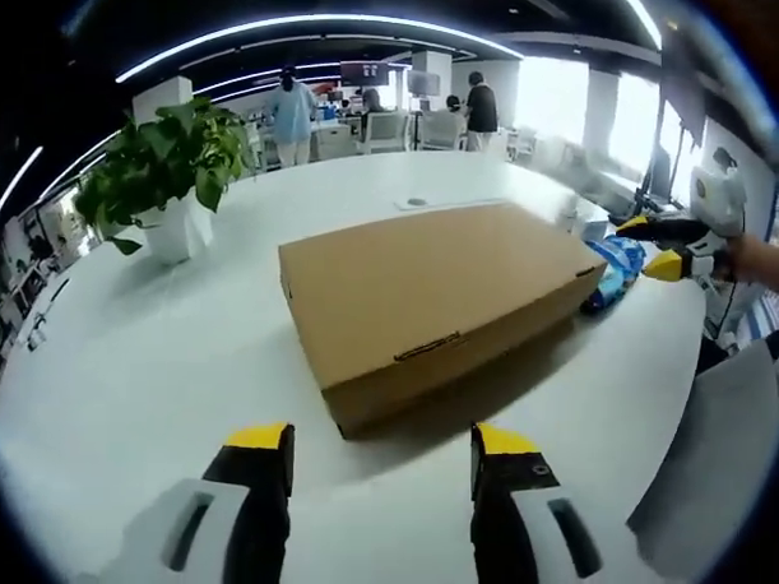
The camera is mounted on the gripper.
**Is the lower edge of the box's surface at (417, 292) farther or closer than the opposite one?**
Closer

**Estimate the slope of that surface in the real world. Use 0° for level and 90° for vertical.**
1°

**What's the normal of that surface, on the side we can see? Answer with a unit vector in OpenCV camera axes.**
x=0.00, y=-0.76, z=-0.65

